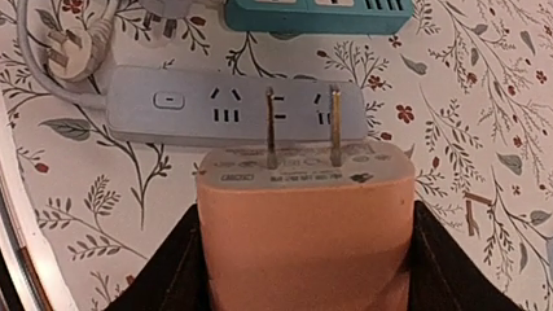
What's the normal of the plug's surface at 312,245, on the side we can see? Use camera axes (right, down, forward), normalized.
x=0.01, y=0.35, z=-0.94

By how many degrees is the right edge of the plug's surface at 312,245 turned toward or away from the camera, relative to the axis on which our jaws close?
4° away

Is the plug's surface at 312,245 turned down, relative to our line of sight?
yep

